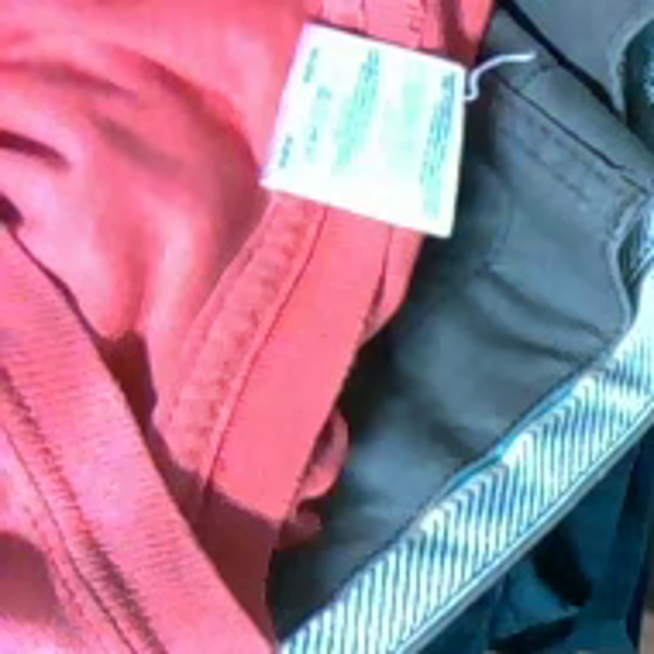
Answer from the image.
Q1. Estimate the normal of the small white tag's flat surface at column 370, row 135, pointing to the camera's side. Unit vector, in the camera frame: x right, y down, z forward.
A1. [-0.47, -0.09, -0.88]

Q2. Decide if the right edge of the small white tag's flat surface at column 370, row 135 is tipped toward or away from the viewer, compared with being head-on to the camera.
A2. toward the viewer

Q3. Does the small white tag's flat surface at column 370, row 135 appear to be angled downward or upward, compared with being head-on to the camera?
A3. upward

